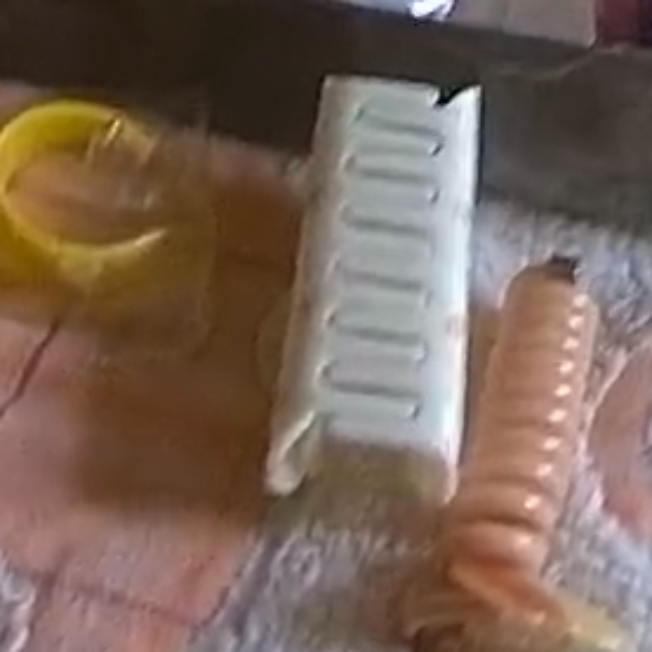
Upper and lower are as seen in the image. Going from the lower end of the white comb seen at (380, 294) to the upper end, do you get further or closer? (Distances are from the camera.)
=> further
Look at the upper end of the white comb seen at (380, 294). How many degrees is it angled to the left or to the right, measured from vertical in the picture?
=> to the right by 6 degrees
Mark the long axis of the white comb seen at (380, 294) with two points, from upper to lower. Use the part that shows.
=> (399, 81) and (358, 506)
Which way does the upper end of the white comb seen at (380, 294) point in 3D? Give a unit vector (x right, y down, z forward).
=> [0.10, -0.88, 0.47]
